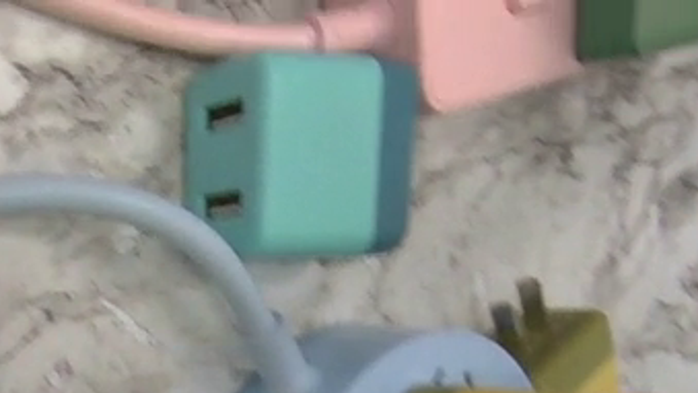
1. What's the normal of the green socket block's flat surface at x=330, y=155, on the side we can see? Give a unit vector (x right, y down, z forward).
[0.73, -0.06, -0.68]
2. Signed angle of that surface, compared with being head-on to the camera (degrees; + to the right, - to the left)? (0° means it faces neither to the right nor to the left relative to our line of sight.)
46
